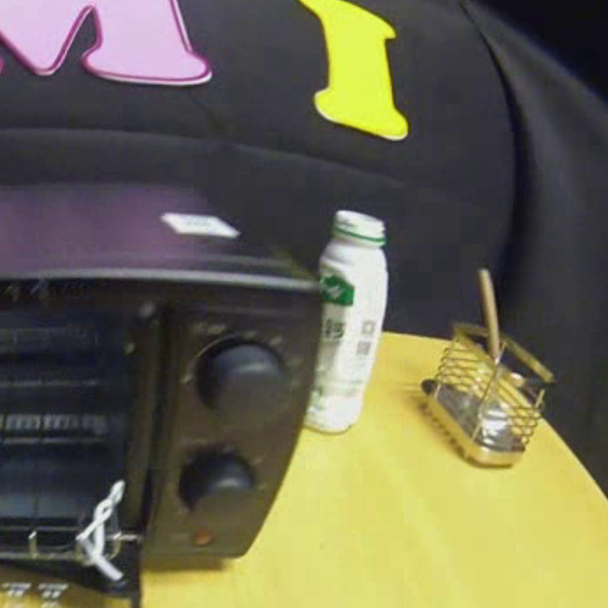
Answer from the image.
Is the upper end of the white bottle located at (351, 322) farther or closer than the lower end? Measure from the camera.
closer
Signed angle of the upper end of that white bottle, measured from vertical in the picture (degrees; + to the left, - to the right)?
-7
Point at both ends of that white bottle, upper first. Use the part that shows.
(358, 212) and (331, 432)
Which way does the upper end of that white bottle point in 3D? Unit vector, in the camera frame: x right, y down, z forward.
(0.13, -0.96, -0.25)
